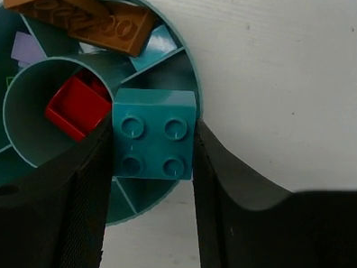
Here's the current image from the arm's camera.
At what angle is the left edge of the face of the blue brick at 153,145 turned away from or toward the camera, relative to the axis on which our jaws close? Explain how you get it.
Normal (right, down, forward): x=0.01, y=0.35, z=-0.94
Line between the fingertips: x=1.00, y=0.01, z=0.03
Result: 1° away from the camera

